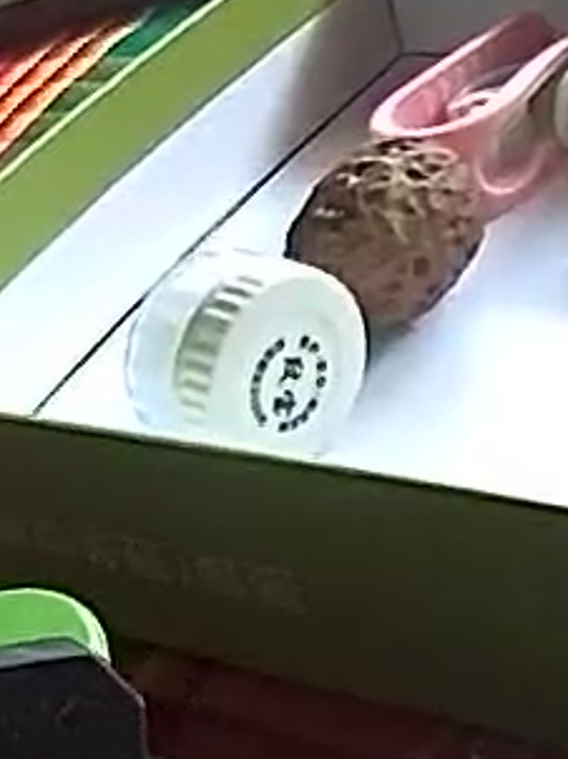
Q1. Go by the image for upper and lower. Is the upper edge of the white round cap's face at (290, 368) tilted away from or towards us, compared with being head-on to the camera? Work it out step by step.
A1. Normal (right, down, forward): [0.64, 0.23, -0.73]
Result: Towards us.

